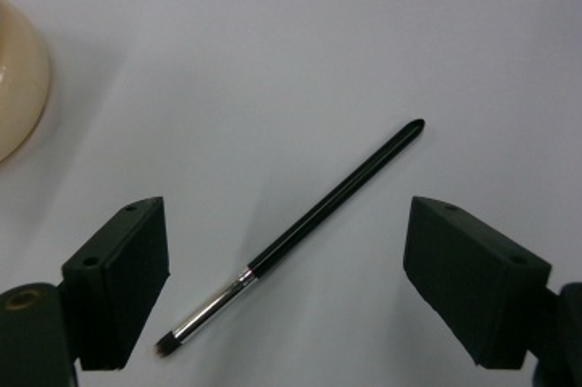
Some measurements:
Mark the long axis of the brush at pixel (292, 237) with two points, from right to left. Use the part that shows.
(424, 121) and (159, 353)
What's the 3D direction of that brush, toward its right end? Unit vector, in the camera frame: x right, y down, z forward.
x=0.74, y=-0.64, z=0.19
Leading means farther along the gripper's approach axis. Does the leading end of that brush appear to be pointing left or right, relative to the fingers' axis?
right
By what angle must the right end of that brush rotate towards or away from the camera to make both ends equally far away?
turn it towards the camera by 8°
